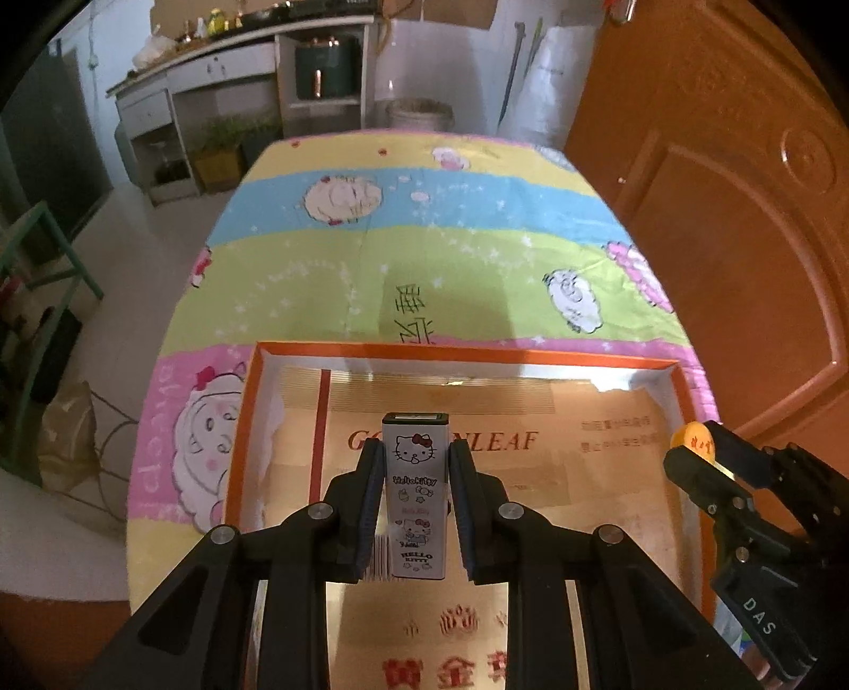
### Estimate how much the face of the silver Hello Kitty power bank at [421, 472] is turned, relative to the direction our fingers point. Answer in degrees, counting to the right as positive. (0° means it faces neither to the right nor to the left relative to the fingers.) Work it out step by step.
Normal (right, down, forward): (-0.05, -0.13, -0.99)
Fingers: (-0.03, -0.21, 0.98)
Result: -5

